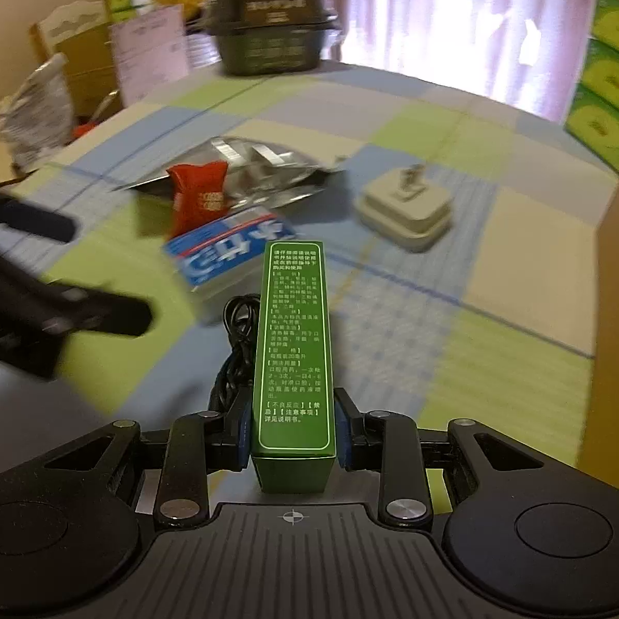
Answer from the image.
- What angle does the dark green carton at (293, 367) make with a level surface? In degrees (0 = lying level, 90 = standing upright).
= 1 degree
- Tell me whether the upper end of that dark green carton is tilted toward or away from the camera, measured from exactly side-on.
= Away
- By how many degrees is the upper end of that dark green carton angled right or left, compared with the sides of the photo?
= Right by 1 degree
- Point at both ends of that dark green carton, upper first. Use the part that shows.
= (295, 241) and (291, 493)
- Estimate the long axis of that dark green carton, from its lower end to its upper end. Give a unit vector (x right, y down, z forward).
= [-0.01, -0.78, 0.62]
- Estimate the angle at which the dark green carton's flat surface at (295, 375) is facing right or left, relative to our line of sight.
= Right by 2 degrees
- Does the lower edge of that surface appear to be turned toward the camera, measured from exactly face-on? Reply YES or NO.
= YES
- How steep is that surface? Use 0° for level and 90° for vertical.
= 3 degrees
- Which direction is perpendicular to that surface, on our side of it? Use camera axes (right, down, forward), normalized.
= [0.06, -0.62, -0.78]
